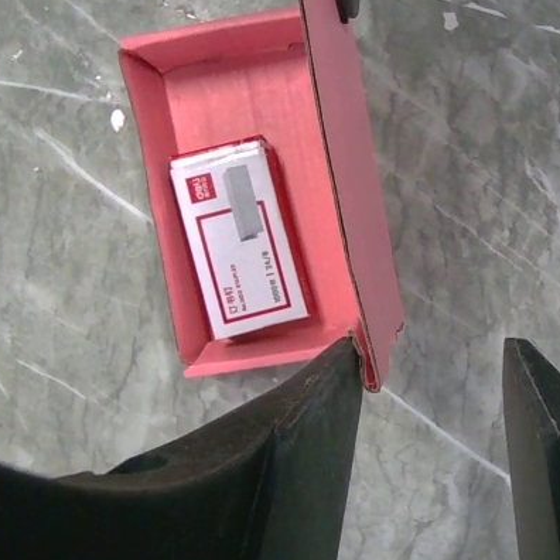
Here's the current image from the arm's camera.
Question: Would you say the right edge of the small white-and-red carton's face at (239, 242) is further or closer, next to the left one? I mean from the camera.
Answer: closer

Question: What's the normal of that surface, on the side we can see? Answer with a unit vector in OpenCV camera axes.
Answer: (-0.21, 0.04, -0.98)

